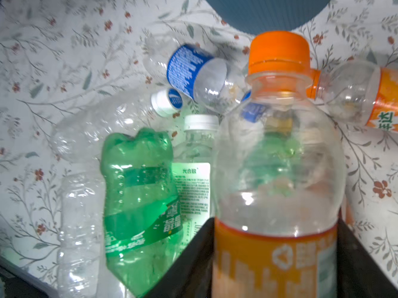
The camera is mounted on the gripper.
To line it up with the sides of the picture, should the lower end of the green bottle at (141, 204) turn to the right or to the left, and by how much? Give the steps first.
Ends: lower (148, 292); upper (135, 128)
Result: turn it 5 degrees left
